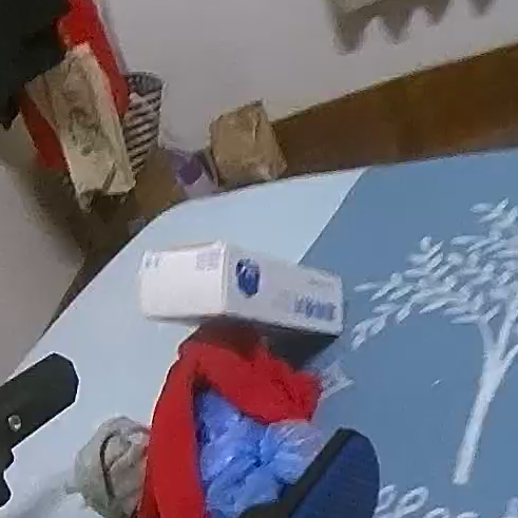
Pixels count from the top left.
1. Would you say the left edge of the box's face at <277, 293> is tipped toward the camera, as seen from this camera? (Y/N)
Y
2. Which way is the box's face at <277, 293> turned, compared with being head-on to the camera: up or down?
Up
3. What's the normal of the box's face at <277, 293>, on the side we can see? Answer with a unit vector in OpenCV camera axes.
x=0.80, y=-0.10, z=-0.59
